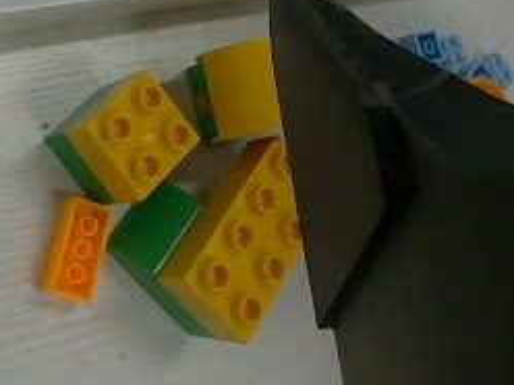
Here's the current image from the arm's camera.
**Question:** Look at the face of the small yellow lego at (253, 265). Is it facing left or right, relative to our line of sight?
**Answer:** Right.

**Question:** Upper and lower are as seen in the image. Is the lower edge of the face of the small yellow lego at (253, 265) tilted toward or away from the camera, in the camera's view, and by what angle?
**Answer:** 1 degree toward.

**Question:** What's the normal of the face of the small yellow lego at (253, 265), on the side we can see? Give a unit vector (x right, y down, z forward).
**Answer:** x=0.52, y=-0.09, z=-0.85

